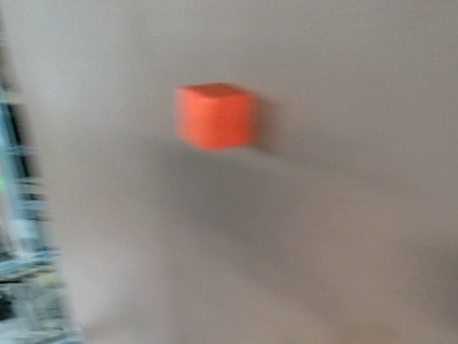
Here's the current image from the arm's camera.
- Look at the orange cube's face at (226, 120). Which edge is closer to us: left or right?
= Left.
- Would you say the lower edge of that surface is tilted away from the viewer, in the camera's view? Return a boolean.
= True
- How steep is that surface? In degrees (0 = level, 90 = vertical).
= 88°.
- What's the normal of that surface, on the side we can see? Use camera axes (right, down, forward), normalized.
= (0.51, 0.33, -0.79)
